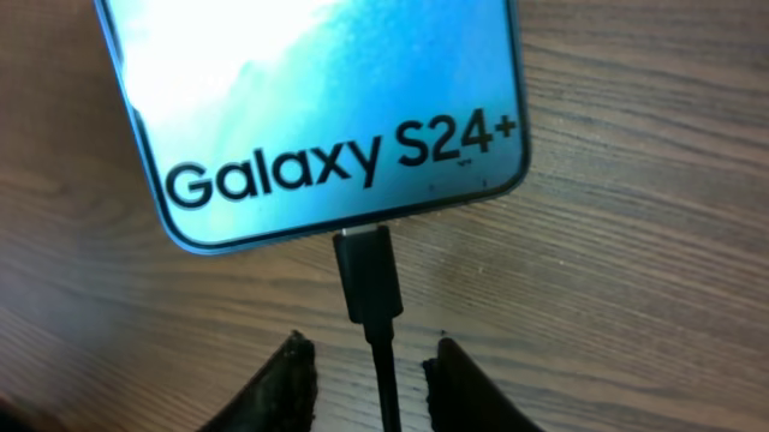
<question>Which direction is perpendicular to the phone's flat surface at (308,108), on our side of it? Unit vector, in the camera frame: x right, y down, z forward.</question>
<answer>[0.11, 0.18, -0.98]</answer>
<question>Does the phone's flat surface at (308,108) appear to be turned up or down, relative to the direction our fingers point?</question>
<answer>up</answer>
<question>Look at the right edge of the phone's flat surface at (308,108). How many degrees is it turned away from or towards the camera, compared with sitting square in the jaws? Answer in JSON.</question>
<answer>{"direction": "away", "degrees": 6}</answer>
